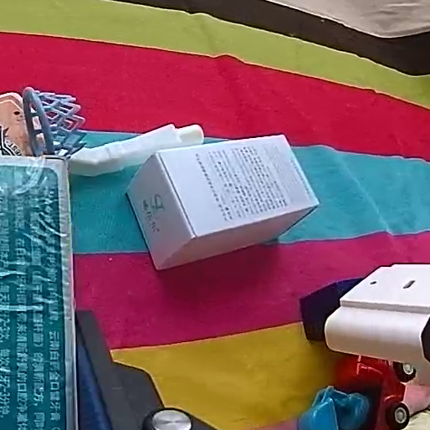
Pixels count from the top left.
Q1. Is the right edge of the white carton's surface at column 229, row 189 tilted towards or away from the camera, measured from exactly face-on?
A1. away

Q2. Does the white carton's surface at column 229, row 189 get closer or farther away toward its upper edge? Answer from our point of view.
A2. farther away

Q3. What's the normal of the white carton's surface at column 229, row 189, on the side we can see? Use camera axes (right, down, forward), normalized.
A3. x=0.52, y=-0.44, z=-0.73

